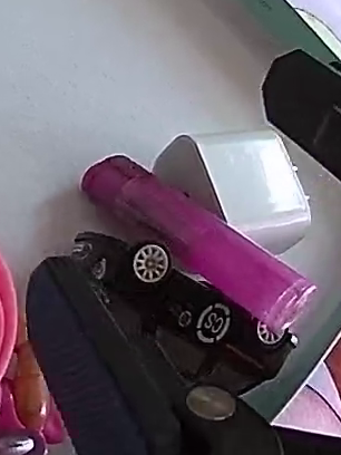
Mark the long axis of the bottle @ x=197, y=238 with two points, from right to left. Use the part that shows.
x=298, y=315 and x=92, y=162
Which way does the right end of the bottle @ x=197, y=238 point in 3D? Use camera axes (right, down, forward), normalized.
(0.73, 0.53, -0.43)
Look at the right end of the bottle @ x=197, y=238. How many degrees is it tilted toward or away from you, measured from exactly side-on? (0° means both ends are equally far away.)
24° toward
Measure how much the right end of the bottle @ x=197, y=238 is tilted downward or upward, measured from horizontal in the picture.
37° down
